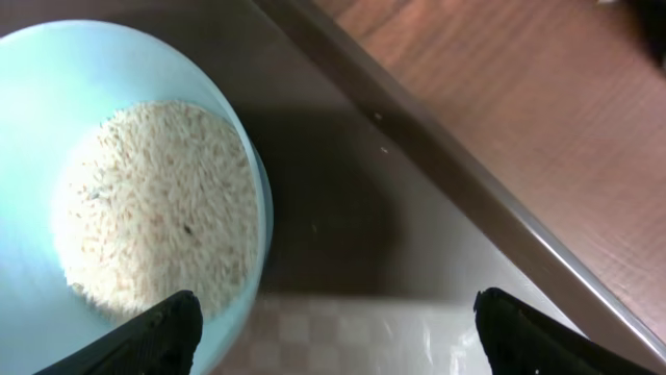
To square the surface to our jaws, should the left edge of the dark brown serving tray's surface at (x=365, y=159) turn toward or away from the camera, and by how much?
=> Turn it toward the camera by 7°
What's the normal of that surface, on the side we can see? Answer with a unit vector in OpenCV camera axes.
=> x=-0.12, y=0.00, z=-0.99
